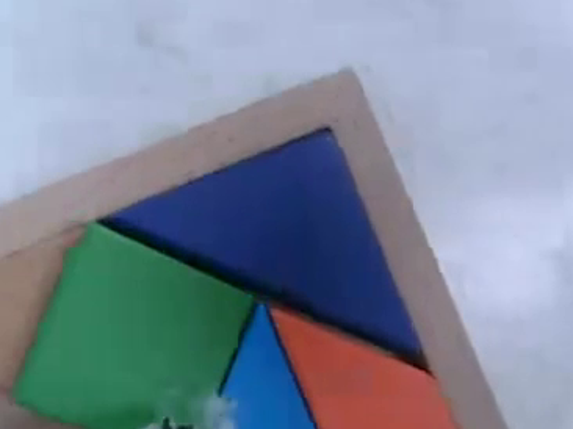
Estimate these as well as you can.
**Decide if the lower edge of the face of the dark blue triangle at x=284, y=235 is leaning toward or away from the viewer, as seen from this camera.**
toward

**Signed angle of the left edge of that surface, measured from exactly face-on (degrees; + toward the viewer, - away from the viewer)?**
9

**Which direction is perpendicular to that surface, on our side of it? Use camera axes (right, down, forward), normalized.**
x=0.16, y=-0.24, z=-0.96

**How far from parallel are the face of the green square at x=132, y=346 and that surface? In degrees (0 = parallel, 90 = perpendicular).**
3°

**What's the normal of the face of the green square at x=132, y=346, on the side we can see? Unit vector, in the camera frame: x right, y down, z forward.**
x=0.13, y=-0.21, z=-0.97

